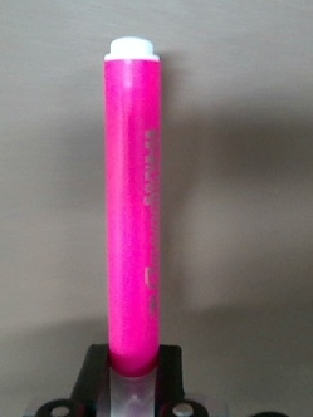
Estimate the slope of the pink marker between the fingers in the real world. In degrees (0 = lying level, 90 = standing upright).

3°.

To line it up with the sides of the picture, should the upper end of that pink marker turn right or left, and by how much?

0°.

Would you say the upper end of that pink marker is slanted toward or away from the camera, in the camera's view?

Toward.

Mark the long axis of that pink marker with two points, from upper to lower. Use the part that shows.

x=133, y=38 and x=135, y=376

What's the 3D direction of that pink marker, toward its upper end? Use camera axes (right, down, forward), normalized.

(0.00, -0.97, -0.22)

